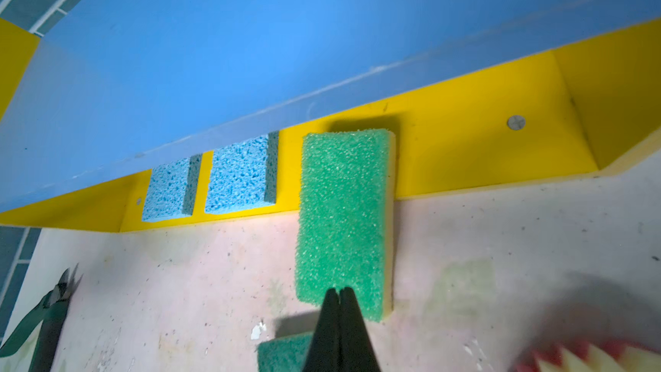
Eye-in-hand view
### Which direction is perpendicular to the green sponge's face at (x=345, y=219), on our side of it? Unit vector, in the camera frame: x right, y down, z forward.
[-0.43, -0.13, -0.89]

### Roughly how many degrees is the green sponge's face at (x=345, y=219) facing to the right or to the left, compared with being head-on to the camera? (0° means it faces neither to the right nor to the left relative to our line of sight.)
22° to the left

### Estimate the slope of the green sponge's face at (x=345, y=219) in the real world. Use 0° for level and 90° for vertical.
6°

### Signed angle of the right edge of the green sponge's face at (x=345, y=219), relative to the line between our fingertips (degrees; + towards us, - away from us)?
25

